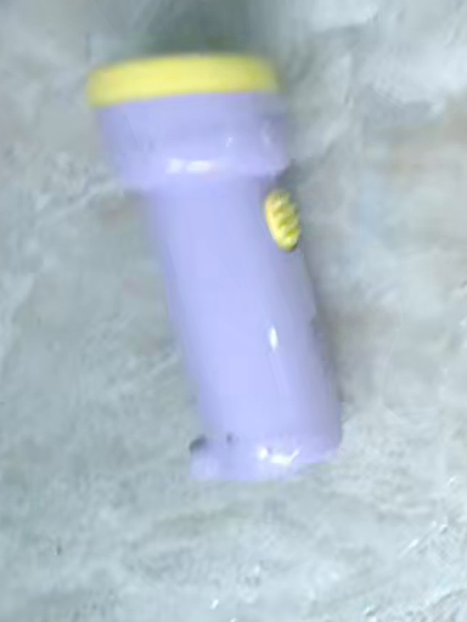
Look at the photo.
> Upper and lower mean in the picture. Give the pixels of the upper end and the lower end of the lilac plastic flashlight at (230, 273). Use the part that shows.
(169, 56) and (288, 474)
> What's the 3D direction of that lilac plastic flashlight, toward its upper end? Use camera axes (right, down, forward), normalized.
[-0.24, -0.97, -0.10]
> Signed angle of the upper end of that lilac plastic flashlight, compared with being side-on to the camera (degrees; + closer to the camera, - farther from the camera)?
4
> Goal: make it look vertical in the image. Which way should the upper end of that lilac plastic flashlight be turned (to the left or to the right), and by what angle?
turn it to the right by 16°
